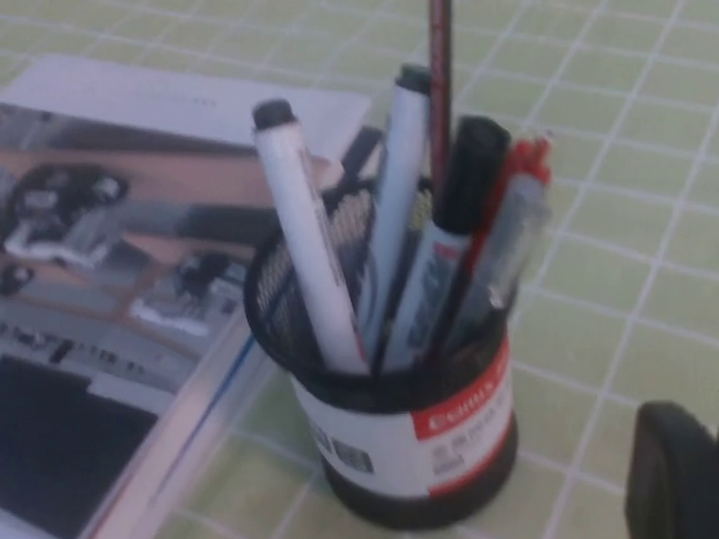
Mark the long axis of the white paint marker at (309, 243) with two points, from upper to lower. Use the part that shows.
(266, 101) and (351, 378)
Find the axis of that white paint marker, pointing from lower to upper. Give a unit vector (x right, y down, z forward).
x=-0.26, y=-0.91, z=-0.31
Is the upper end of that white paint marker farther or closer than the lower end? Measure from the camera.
closer
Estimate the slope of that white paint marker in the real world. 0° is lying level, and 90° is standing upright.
64°
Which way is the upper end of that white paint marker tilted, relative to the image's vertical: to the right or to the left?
to the left
